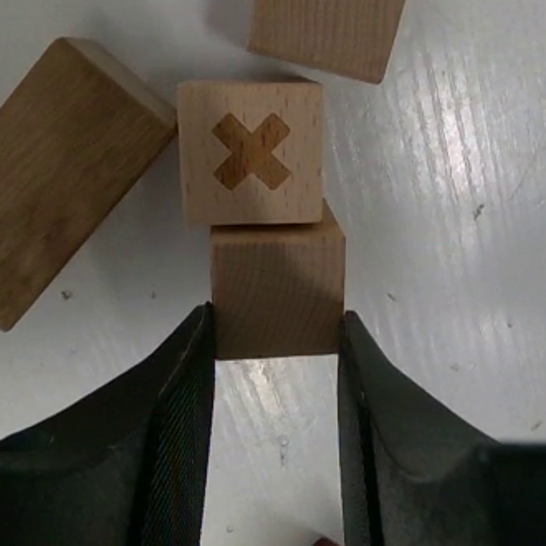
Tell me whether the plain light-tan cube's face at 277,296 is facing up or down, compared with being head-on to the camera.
Down.

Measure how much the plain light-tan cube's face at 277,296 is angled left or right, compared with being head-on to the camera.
Right by 5°.

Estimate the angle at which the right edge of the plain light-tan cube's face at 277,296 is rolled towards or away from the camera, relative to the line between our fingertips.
Away by 7°.

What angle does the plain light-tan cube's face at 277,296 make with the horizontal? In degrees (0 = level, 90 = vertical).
1°.

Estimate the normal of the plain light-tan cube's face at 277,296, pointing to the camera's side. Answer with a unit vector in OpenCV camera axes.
(0.07, 0.34, -0.94)

